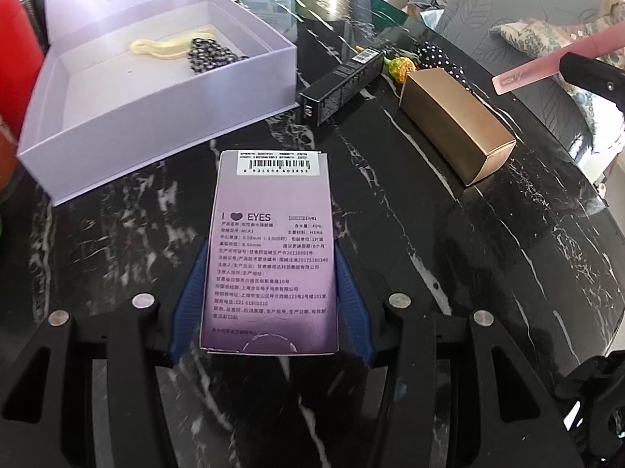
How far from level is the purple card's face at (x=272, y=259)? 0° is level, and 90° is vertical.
6 degrees
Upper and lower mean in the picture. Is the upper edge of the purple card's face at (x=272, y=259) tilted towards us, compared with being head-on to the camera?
nope
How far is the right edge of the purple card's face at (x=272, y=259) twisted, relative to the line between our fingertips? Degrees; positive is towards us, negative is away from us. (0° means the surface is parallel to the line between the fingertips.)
1
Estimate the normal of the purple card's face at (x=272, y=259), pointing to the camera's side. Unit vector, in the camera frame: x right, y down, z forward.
x=0.13, y=-0.36, z=-0.93
